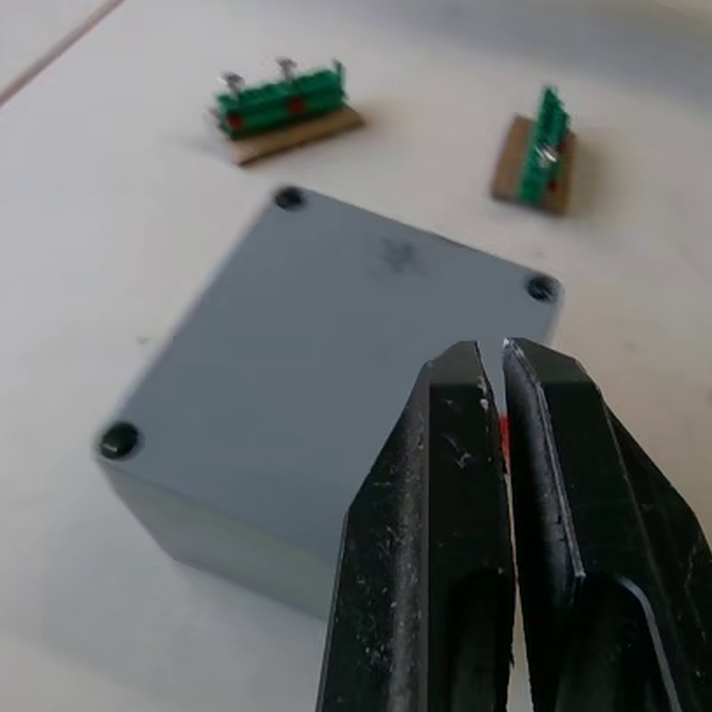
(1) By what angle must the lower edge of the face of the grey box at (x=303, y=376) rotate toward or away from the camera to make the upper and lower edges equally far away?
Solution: turn it 29° away from the camera
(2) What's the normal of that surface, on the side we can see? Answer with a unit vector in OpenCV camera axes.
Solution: x=0.03, y=-0.52, z=-0.86
